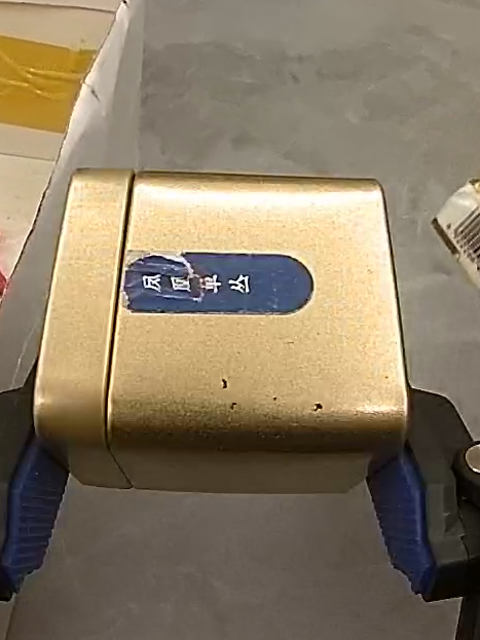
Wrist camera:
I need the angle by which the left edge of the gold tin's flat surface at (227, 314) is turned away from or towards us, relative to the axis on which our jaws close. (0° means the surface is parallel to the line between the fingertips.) 2° towards us
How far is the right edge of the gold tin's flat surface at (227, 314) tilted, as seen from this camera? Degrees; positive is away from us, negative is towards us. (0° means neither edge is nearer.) 4
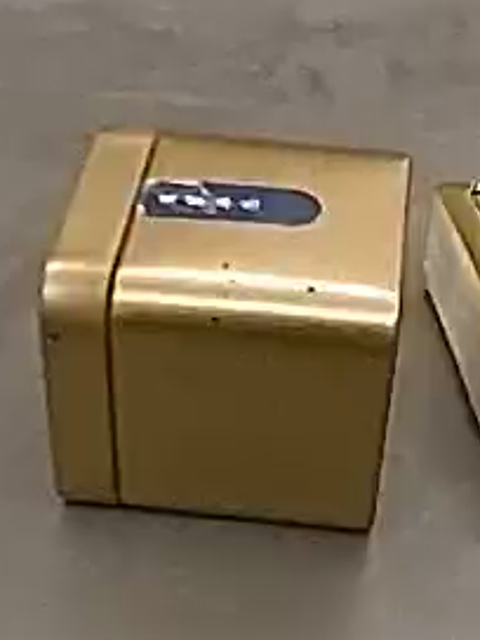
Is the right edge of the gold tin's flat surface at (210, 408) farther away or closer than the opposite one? closer
